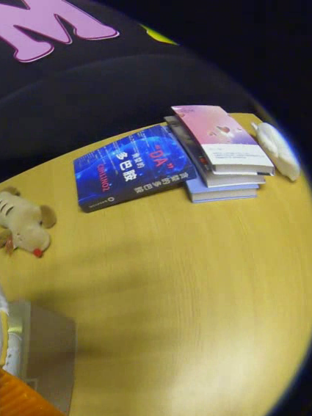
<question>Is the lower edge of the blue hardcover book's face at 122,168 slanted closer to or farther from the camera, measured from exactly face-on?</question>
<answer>Closer.</answer>
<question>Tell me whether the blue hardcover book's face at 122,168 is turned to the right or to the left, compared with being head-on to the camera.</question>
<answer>Left.</answer>
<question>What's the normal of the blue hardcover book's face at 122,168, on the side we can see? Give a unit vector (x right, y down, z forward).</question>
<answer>[-0.30, -0.54, -0.79]</answer>
